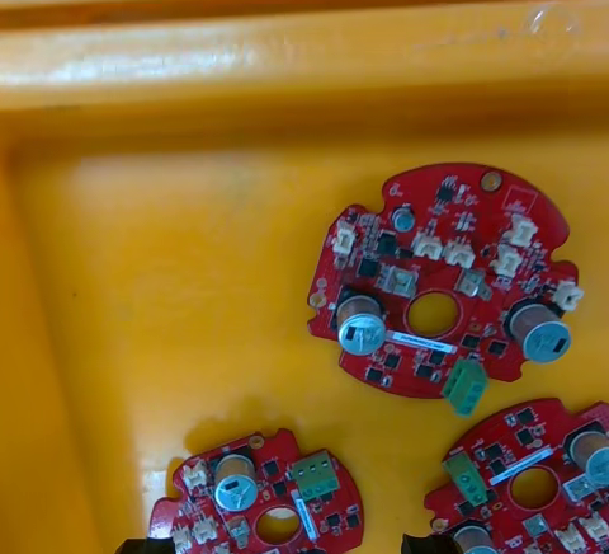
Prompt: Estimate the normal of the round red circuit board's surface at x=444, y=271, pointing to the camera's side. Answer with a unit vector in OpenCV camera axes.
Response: [0.00, 0.39, -0.92]

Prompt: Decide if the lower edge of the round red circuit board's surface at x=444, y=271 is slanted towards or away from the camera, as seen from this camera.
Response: Away.

